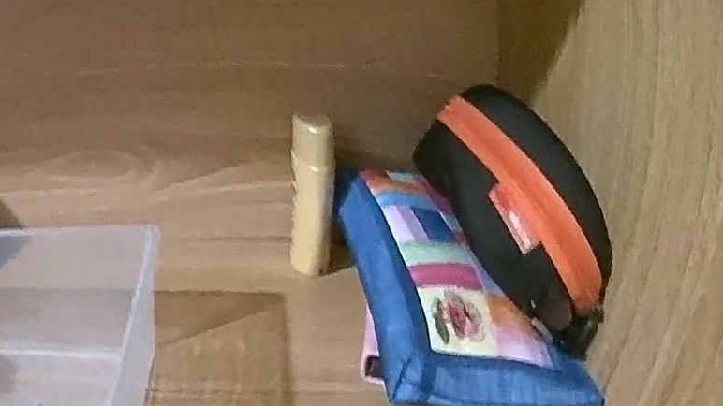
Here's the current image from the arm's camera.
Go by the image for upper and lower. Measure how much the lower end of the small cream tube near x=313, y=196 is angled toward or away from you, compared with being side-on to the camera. Away by 26°
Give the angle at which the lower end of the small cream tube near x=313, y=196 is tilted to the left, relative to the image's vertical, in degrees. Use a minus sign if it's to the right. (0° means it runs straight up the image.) 1
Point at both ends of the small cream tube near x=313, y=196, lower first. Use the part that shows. x=309, y=277 and x=312, y=114
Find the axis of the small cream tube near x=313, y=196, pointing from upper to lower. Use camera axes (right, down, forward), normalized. x=-0.09, y=0.90, z=0.43
